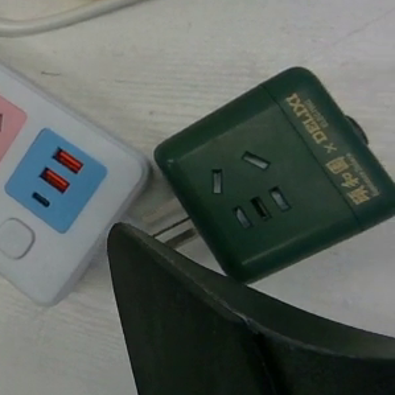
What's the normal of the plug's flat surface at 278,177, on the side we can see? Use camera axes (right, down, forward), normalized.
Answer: x=-0.05, y=0.01, z=-1.00
